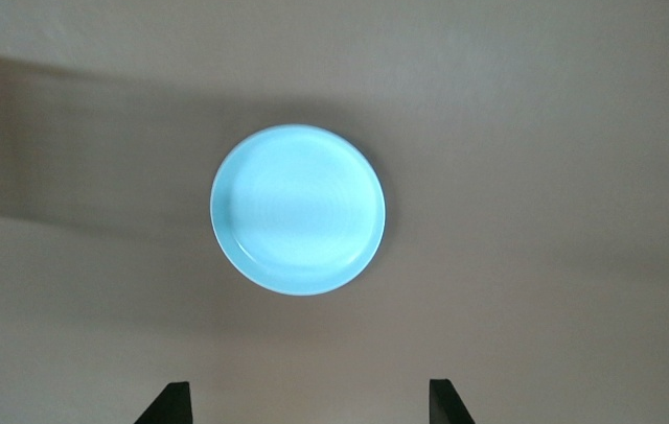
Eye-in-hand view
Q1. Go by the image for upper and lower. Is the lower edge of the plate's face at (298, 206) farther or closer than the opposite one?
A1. Farther.

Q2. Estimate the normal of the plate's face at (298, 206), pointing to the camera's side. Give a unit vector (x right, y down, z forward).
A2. (-0.07, 0.28, -0.96)

